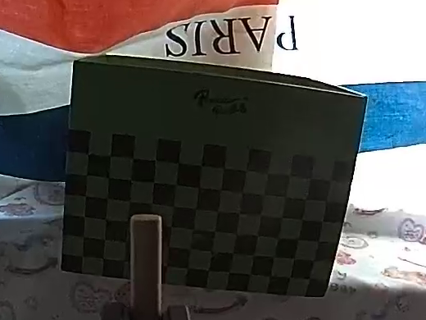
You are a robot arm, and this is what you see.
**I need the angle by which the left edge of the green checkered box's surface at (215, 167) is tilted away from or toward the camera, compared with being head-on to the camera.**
4° toward.

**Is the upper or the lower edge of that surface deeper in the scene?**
Lower.

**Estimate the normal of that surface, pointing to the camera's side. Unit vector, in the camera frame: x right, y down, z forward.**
[0.07, 0.24, -0.97]

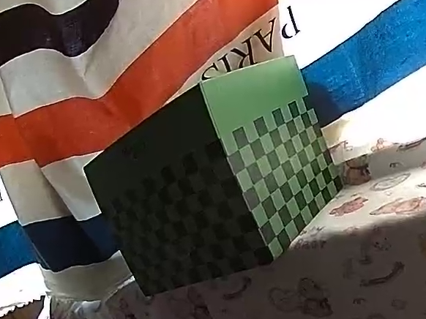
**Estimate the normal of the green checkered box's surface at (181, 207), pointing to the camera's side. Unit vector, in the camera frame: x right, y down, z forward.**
[-0.59, 0.34, -0.73]

